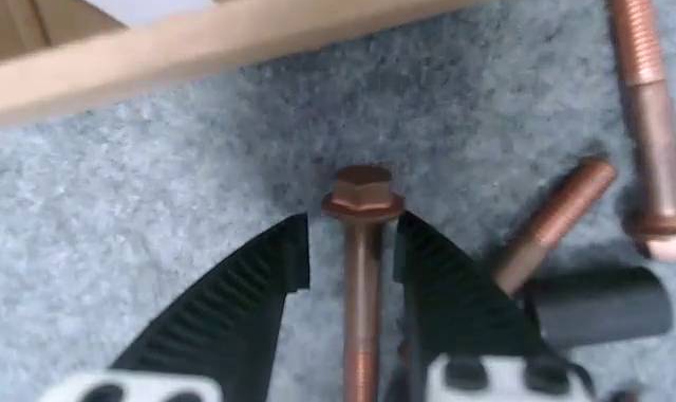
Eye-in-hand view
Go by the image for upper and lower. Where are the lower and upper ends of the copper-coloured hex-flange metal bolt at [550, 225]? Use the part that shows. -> [498, 286] and [606, 161]
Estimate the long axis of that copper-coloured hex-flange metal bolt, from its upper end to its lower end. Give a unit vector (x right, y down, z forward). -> (-0.64, 0.76, 0.12)
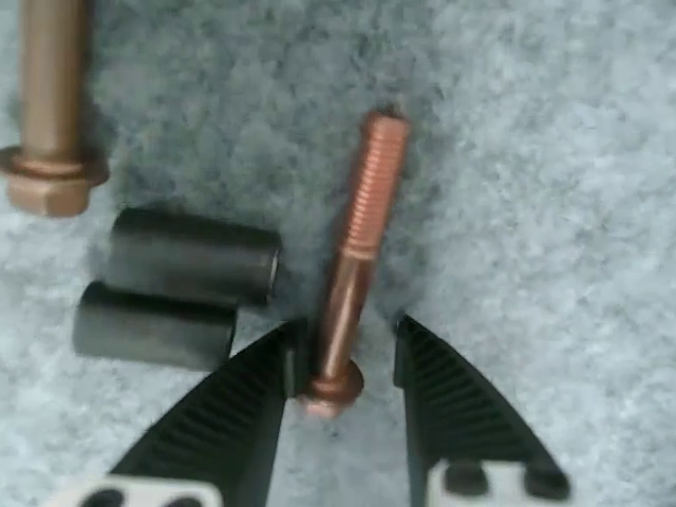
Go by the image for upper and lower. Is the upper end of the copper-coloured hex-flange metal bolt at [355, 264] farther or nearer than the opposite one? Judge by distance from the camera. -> Nearer.
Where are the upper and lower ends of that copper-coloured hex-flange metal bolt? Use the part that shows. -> [389, 113] and [321, 415]
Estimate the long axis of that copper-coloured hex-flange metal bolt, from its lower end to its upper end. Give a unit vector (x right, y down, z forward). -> (0.20, -0.93, -0.32)
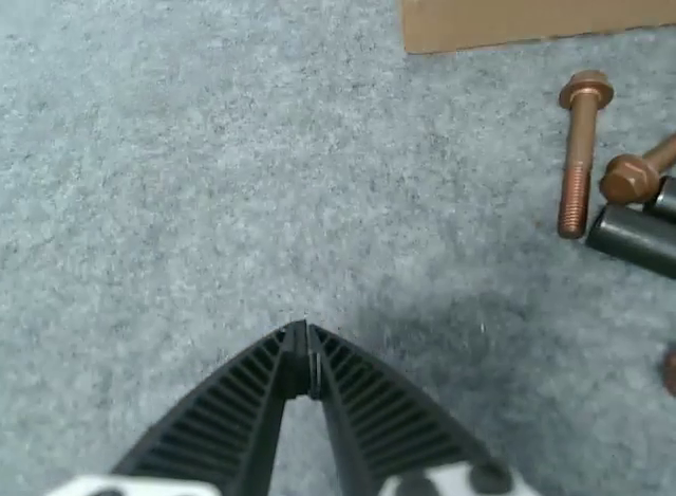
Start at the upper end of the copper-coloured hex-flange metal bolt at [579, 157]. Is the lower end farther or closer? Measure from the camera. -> Closer.
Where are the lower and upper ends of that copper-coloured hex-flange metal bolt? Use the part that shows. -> [571, 238] and [586, 70]
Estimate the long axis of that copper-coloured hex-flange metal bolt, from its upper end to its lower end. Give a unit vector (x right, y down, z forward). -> (-0.25, 0.89, -0.37)
